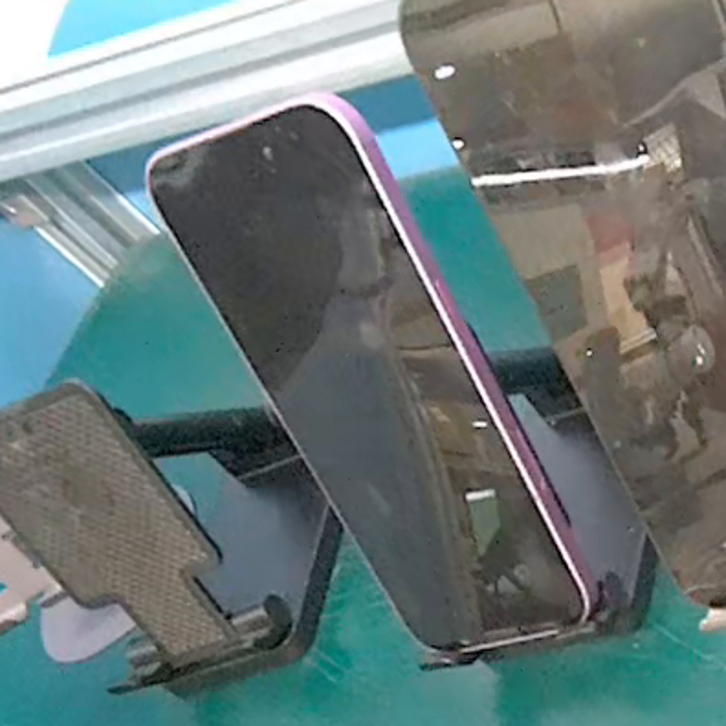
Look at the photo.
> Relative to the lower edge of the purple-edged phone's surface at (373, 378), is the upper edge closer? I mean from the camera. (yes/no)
Yes.
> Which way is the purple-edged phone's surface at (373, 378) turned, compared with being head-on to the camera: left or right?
Left.
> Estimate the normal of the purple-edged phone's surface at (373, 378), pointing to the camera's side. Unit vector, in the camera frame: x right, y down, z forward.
x=-0.54, y=0.33, z=-0.77
